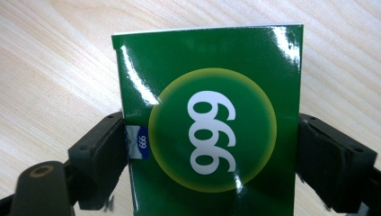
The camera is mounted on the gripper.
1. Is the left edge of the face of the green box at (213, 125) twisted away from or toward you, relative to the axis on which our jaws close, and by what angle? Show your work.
Normal (right, down, forward): [-0.06, 0.21, -0.98]
Line between the fingertips: [1.00, 0.01, 0.01]
Result: 4° away from me.
